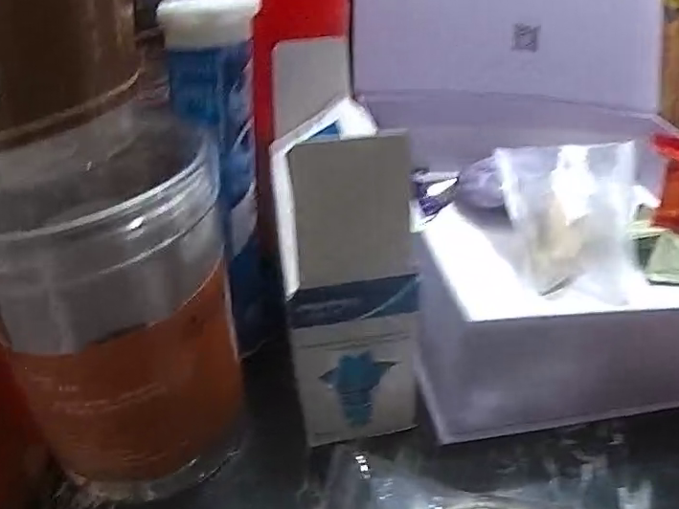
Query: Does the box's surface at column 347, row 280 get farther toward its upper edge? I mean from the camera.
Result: no
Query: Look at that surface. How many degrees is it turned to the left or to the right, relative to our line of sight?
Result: 12° to the right
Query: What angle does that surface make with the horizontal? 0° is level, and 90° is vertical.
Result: 90°
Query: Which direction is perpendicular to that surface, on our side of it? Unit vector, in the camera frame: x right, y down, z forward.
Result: x=0.16, y=0.55, z=-0.82
